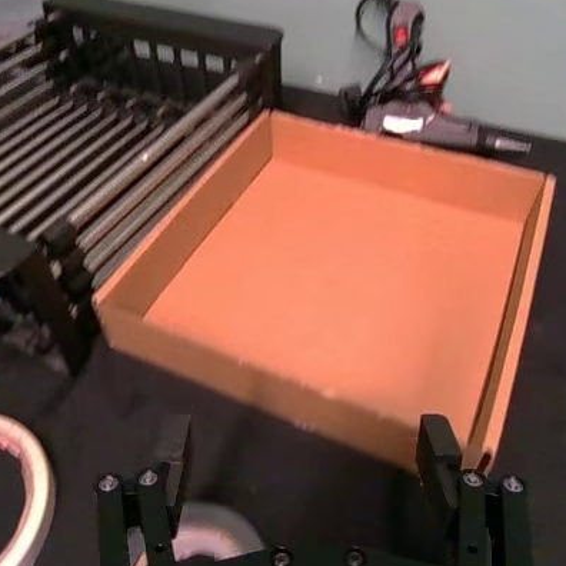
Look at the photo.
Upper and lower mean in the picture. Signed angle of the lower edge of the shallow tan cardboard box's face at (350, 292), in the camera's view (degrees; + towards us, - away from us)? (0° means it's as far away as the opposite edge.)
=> 42
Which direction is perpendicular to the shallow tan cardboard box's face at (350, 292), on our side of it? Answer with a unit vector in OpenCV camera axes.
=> [-0.03, -0.69, -0.73]
